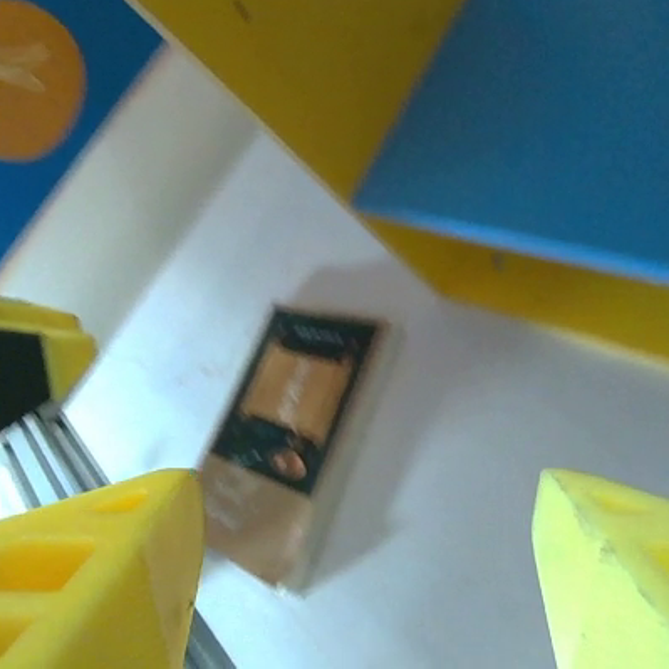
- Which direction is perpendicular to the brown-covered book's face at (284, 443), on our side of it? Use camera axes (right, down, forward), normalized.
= (-0.60, -0.41, -0.68)
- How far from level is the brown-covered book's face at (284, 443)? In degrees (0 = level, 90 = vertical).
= 2 deg
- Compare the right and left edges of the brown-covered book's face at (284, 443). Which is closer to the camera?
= The right edge
